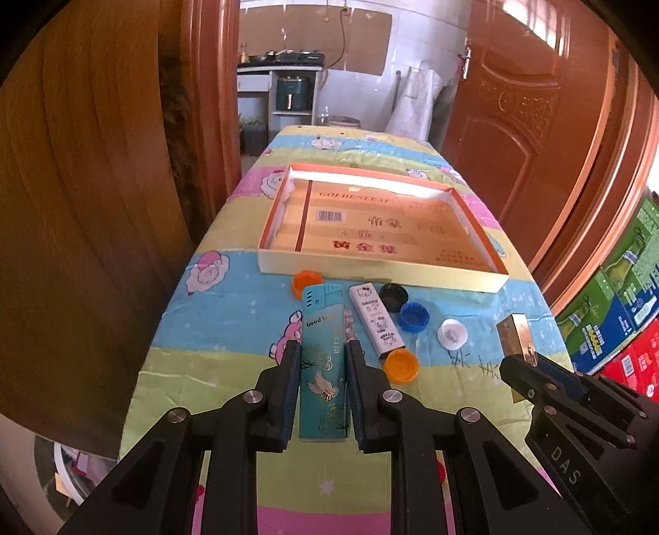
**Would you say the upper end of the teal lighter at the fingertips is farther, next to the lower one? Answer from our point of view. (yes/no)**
yes

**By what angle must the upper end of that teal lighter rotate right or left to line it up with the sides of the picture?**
turn it right by 1°

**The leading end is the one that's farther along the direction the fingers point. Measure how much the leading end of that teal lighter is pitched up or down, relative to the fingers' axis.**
up by 43°

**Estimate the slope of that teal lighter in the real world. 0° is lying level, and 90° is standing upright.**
9°

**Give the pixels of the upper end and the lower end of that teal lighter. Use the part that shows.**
322,283 and 325,442

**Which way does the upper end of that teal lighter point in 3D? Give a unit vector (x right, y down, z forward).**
(-0.02, -0.82, 0.57)

